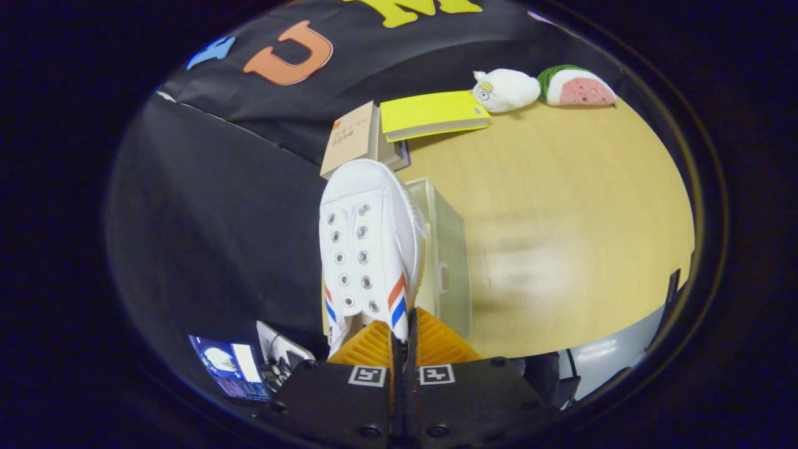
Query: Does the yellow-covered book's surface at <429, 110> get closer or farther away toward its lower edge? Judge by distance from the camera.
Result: Closer
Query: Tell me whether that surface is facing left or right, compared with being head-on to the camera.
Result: Left
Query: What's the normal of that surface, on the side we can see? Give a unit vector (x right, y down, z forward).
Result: x=-0.21, y=-0.31, z=-0.93
